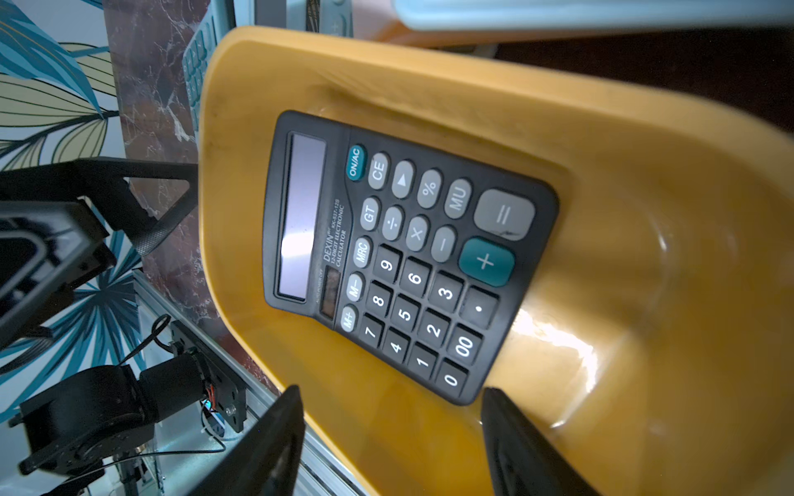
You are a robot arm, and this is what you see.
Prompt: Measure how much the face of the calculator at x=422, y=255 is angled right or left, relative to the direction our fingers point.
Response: 25 deg left

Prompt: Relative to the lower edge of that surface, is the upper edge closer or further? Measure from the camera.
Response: closer

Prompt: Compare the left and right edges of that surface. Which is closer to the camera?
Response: right

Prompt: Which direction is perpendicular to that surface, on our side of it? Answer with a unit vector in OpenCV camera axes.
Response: [-0.41, 0.23, -0.88]

